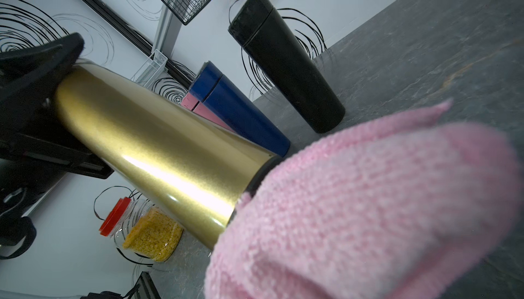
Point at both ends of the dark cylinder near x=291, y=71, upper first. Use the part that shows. x=243, y=4 and x=333, y=128
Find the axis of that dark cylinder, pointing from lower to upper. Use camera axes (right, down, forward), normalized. x=-0.68, y=-0.59, z=-0.43
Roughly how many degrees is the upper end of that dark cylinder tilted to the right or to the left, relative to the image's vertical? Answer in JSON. {"direction": "left", "degrees": 36}
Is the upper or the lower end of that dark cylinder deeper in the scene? lower
